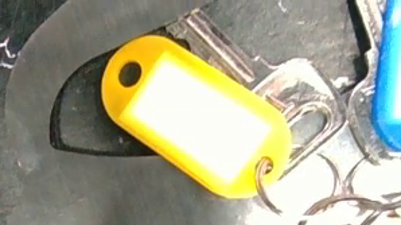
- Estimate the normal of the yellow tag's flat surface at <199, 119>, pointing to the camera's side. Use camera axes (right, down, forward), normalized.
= x=-0.13, y=-0.17, z=-0.98
